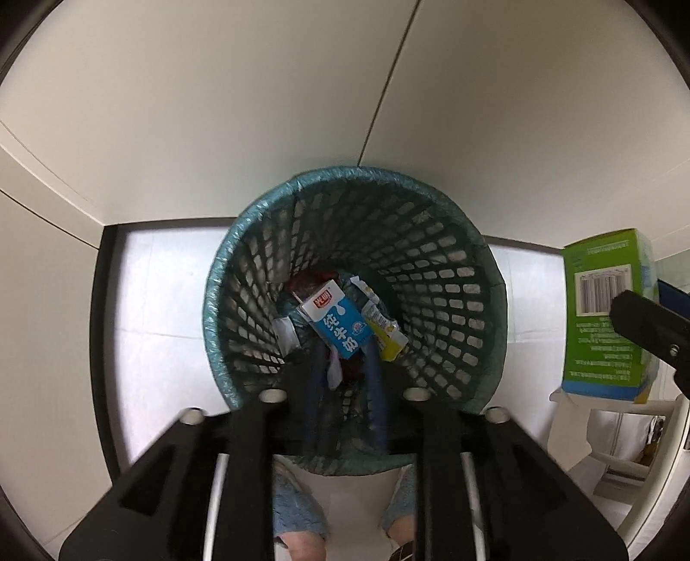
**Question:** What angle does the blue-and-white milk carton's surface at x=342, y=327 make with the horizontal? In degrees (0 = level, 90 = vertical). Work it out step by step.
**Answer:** Normal (right, down, forward): (0.33, -0.12, -0.94)
Up: (0.15, -0.18, -0.97)
Result: 11°.

